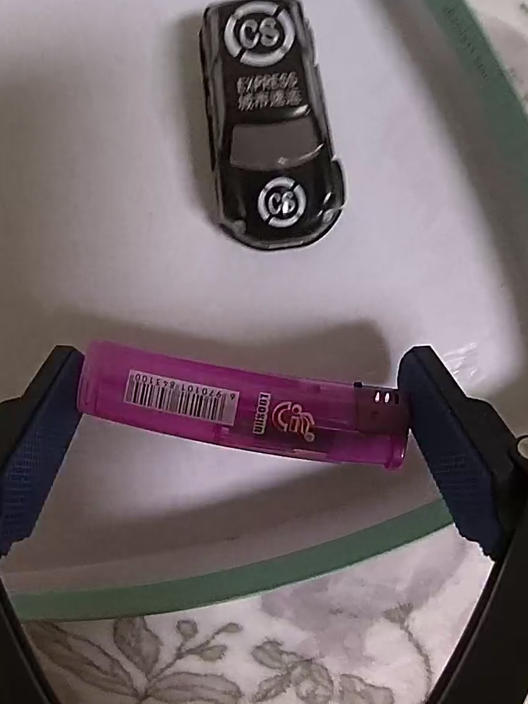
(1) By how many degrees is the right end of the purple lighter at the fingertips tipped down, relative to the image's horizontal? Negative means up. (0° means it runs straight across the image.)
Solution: 10
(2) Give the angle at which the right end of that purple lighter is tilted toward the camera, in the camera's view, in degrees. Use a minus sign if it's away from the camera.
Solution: 2
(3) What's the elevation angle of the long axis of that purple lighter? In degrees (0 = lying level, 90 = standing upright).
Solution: 2 degrees
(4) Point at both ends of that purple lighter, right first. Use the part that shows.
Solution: [410, 432] and [79, 373]
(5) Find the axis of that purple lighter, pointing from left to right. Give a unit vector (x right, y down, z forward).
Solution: [0.99, 0.17, -0.01]
